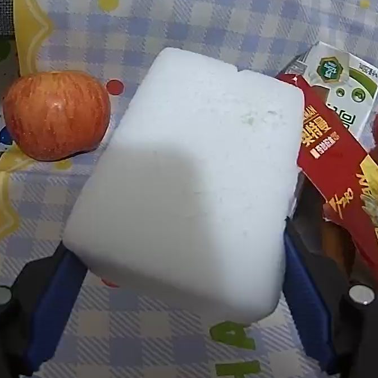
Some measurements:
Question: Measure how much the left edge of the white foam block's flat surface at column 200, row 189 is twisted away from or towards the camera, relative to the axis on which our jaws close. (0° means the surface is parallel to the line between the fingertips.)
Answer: Towards by 7 degrees

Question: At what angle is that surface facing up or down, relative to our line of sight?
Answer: Up by 31 degrees

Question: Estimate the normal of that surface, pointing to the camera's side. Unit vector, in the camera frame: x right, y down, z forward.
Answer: (0.16, -0.50, -0.85)

